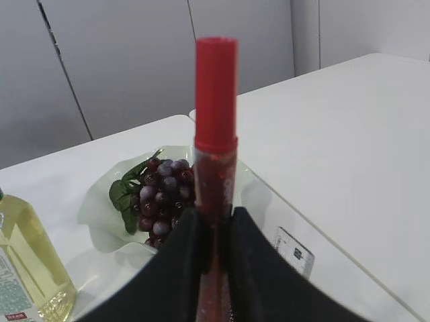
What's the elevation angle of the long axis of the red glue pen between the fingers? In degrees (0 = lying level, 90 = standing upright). 79°
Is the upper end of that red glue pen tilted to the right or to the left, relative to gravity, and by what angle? 10° to the right
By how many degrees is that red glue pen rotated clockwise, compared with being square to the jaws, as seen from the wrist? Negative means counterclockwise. 0
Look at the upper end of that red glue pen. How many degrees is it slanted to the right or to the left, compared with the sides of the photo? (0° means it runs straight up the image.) 0°
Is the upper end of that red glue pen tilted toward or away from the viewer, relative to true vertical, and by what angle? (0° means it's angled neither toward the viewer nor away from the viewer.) 4° away from the viewer
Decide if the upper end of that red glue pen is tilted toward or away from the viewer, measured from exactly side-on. toward the viewer
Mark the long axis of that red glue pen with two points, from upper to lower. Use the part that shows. (x=216, y=37) and (x=214, y=321)
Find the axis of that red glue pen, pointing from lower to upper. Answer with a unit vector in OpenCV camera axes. x=0.00, y=-0.90, z=-0.43
